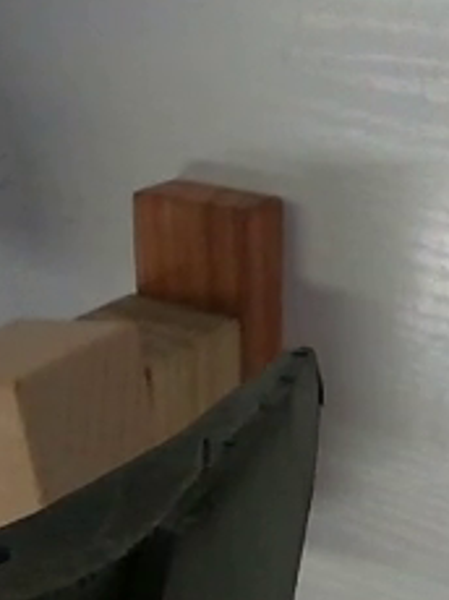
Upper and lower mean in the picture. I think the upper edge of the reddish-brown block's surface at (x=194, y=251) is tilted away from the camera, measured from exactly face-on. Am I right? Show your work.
Normal (right, down, forward): [-0.57, 0.26, -0.78]
Result: no
